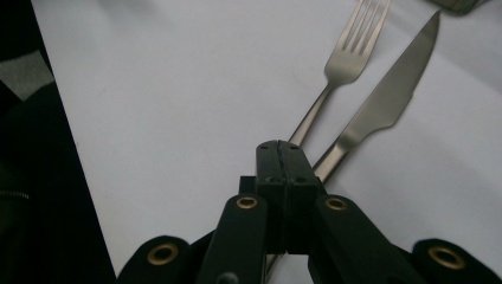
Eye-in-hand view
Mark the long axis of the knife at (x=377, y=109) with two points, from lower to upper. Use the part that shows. (x=319, y=179) and (x=451, y=18)
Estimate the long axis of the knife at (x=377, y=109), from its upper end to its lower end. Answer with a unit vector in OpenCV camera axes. [-0.67, 0.70, -0.23]
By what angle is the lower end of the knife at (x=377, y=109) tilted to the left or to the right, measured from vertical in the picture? 39 deg left.
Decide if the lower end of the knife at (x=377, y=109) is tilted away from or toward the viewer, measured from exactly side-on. Toward.
